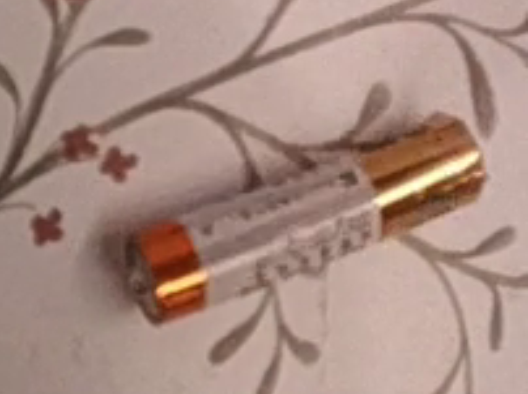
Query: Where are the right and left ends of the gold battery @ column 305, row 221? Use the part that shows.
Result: column 479, row 149 and column 130, row 286
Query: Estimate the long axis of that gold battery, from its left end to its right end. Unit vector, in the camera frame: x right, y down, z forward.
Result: (0.87, -0.30, 0.38)
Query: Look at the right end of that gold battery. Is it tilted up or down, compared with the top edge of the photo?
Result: Up
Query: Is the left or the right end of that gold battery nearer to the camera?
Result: The left end
